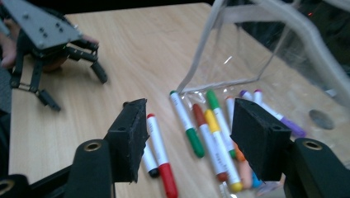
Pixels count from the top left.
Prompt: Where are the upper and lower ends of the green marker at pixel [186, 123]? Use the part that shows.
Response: [172, 91] and [202, 157]

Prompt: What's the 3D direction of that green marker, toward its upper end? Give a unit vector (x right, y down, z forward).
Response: [-0.34, -0.74, 0.59]

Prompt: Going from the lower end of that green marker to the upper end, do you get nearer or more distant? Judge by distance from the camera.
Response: more distant

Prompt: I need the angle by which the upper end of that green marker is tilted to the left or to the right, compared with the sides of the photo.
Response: to the left by 25 degrees

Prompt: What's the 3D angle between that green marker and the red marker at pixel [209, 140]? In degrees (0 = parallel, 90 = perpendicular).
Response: 6 degrees

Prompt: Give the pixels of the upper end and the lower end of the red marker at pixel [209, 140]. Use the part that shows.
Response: [194, 104] and [224, 181]

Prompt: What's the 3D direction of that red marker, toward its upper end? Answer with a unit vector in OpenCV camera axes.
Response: [-0.24, -0.77, 0.59]

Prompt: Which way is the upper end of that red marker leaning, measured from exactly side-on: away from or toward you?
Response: away from me

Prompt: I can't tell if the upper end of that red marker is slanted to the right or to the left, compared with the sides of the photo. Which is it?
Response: to the left

